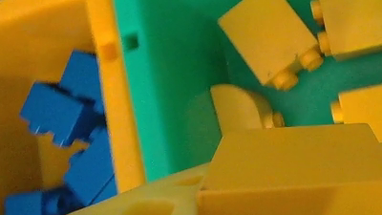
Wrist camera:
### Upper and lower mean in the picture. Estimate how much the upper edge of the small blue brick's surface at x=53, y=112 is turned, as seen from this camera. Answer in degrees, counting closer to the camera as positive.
2

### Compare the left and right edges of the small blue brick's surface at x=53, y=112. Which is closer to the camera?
right

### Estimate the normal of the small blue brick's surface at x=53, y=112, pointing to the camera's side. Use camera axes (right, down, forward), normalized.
x=-0.44, y=0.05, z=-0.90

